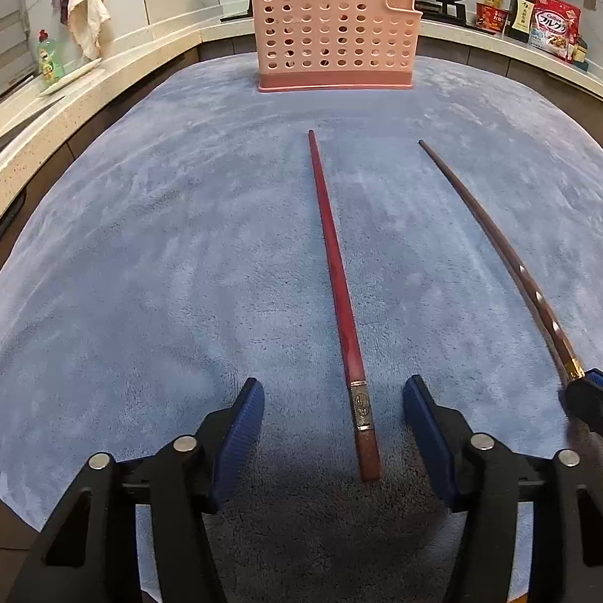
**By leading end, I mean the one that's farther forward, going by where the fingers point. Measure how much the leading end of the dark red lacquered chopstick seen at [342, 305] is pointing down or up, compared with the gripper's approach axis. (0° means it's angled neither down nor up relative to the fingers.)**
Up by 42°.

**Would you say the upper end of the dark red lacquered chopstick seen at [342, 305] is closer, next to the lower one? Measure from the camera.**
No.

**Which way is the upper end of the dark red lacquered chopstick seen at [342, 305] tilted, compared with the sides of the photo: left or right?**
Left.

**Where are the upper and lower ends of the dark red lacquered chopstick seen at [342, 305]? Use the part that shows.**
[310, 130] and [372, 481]

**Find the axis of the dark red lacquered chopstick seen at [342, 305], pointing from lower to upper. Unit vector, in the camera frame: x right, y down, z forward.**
[-0.08, -0.84, 0.54]

